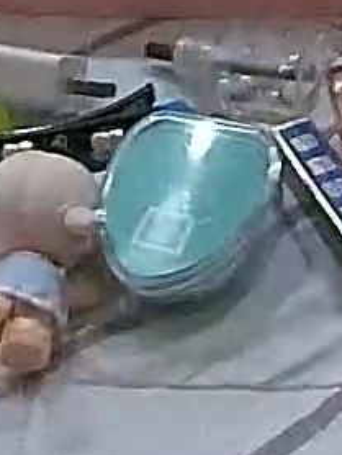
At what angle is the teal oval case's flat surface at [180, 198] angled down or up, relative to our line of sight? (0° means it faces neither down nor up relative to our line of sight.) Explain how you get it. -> Normal (right, down, forward): x=-0.16, y=-0.57, z=-0.80
Result: 37 degrees up
